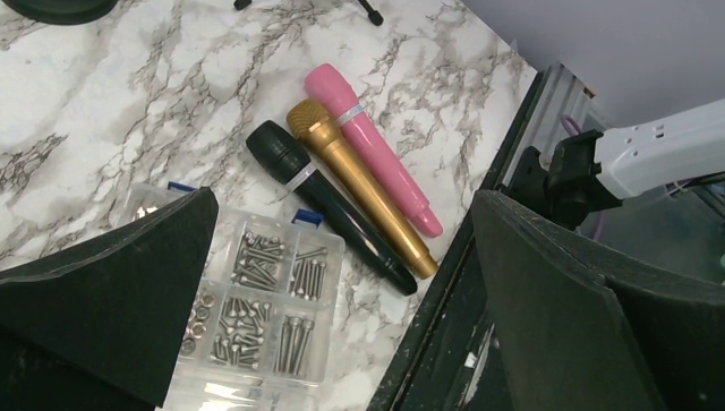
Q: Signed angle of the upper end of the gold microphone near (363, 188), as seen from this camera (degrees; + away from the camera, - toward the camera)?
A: -8
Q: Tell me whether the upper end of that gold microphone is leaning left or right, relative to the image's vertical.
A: Left
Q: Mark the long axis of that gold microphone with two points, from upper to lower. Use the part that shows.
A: (295, 106) and (434, 273)
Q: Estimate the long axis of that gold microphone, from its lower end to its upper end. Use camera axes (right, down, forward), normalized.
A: x=-0.63, y=-0.76, z=-0.15
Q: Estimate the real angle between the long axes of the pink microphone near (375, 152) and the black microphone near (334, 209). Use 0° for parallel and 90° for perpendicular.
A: 9°
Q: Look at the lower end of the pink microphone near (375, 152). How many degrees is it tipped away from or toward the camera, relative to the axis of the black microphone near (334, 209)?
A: Toward by 6°
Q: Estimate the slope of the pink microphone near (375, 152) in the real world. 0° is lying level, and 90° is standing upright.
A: 5°
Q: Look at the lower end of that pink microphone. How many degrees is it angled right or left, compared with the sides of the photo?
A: Right by 36°
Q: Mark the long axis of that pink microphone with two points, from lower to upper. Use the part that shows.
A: (436, 237) and (315, 68)
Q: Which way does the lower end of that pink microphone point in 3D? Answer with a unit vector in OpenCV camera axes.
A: x=0.58, y=0.80, z=0.13
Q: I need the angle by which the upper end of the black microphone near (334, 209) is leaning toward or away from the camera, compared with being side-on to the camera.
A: Toward by 11°
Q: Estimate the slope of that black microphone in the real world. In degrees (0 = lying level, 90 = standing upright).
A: 5°
